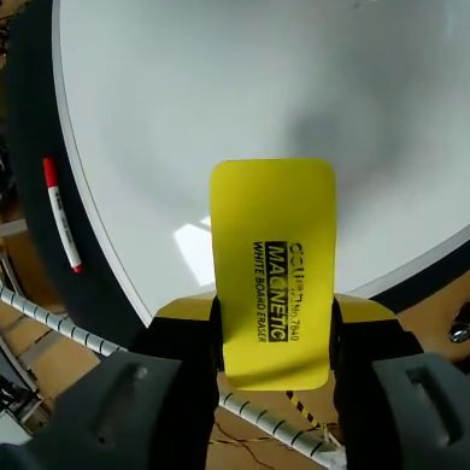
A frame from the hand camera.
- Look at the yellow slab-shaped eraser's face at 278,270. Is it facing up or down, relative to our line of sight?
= down
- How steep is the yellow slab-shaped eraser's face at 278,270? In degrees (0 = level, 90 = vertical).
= 10°
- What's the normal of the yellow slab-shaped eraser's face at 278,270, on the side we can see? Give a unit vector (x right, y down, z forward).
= [-0.14, 0.12, -0.98]
